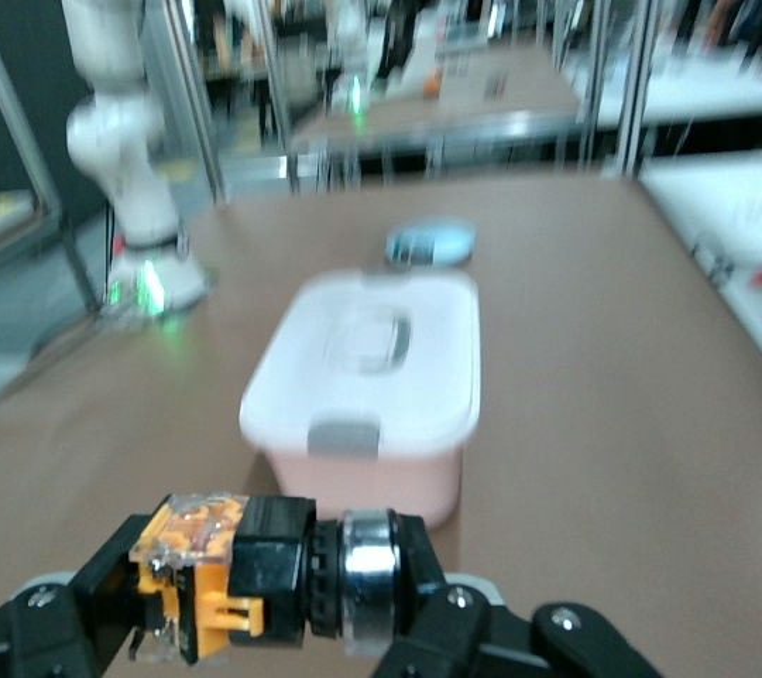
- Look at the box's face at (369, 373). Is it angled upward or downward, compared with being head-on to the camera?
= Up
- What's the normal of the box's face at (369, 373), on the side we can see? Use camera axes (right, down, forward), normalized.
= (-0.07, -0.84, -0.54)
